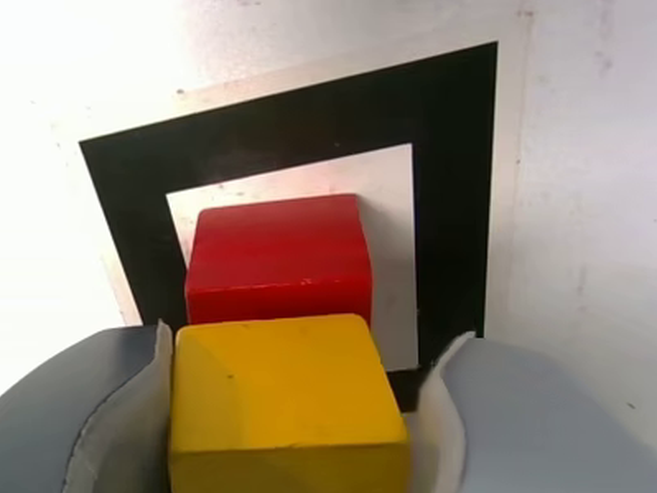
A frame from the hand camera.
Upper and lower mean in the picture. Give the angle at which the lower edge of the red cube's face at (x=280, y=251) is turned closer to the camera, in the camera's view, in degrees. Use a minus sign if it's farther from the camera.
60
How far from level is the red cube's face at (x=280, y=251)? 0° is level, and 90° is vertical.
89 deg
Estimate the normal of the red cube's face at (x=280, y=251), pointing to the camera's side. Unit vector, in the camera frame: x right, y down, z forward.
[-0.05, -0.86, -0.50]
